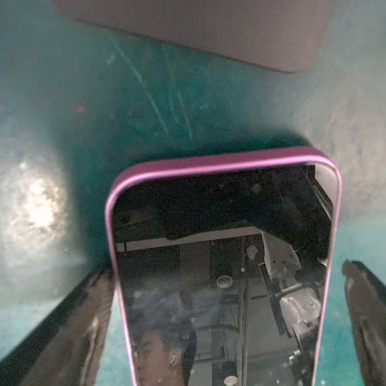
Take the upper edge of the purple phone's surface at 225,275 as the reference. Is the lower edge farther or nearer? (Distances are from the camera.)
farther
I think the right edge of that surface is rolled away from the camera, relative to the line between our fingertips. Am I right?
yes
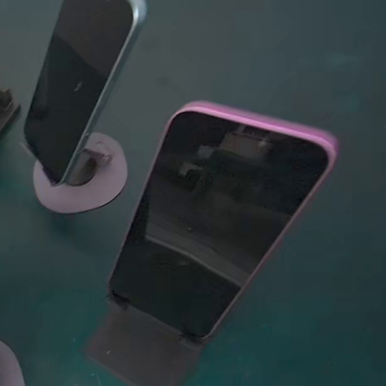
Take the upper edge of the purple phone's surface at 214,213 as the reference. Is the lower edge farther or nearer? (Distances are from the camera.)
farther
